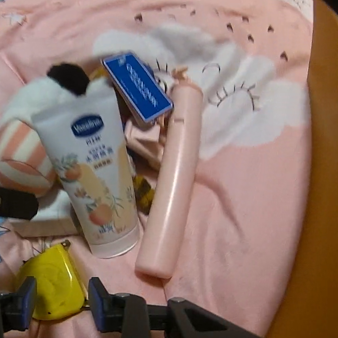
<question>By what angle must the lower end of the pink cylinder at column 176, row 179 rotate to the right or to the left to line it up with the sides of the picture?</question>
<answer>Turn it to the right by 11°</answer>
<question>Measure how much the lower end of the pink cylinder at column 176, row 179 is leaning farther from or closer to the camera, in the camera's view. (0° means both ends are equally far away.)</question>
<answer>Closer to the camera by 27°</answer>
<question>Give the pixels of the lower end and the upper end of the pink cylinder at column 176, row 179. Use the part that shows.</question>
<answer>column 152, row 275 and column 189, row 81</answer>
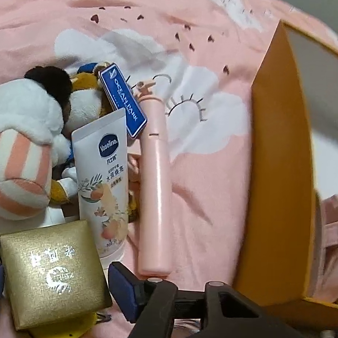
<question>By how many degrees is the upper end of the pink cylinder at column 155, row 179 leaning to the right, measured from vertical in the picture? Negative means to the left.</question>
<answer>-1</answer>
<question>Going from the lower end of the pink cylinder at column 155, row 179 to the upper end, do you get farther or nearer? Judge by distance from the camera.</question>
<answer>Farther</answer>
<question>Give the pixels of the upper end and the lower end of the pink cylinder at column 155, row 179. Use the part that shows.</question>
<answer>column 150, row 80 and column 153, row 278</answer>
